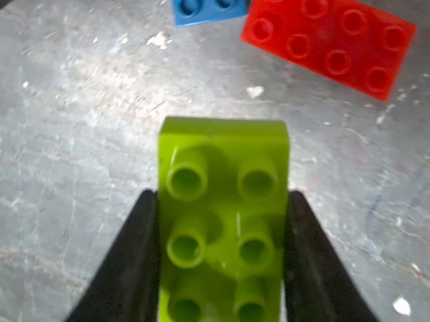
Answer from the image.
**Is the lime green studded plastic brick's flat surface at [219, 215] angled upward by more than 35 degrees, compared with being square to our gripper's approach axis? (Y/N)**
N

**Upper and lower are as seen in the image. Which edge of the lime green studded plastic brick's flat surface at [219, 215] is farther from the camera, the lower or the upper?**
Lower

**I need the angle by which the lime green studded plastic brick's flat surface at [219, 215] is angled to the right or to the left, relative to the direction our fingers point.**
Right by 2 degrees

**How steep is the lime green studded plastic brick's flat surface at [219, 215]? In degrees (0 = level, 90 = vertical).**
11 degrees

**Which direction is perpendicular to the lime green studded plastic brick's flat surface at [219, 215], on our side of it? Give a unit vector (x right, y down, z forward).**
(-0.01, 0.39, -0.92)

